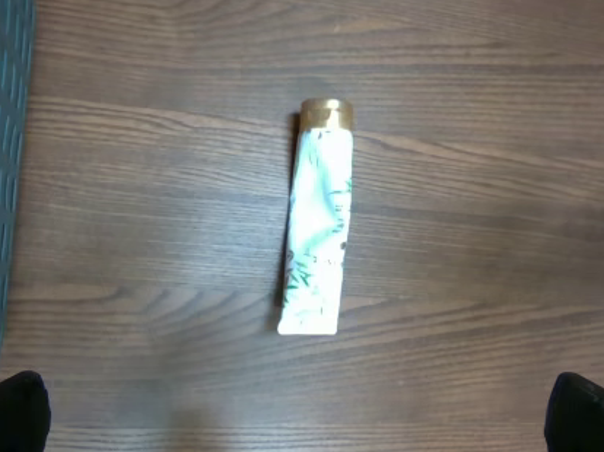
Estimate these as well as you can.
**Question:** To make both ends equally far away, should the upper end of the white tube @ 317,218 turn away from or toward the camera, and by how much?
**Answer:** Turn it 6 deg toward the camera.

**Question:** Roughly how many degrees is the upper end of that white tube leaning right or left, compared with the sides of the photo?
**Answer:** 3 deg right.

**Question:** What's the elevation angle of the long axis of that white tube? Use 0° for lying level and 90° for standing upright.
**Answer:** 1 deg.

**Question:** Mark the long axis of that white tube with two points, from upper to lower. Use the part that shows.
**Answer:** 324,99 and 311,337

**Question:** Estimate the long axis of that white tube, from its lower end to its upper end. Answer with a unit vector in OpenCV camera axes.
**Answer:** (0.06, -1.00, 0.08)

